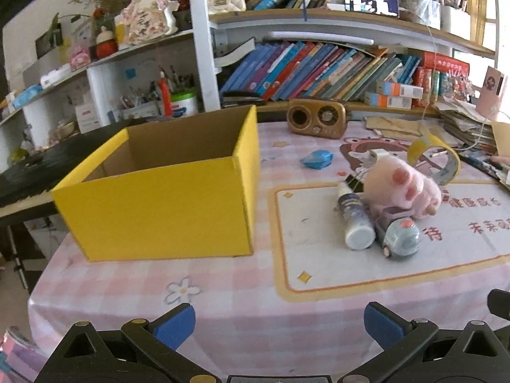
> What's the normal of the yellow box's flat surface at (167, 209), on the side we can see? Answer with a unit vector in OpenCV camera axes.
(-0.05, 0.53, -0.85)
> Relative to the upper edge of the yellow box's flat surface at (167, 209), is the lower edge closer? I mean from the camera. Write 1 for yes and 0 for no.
0
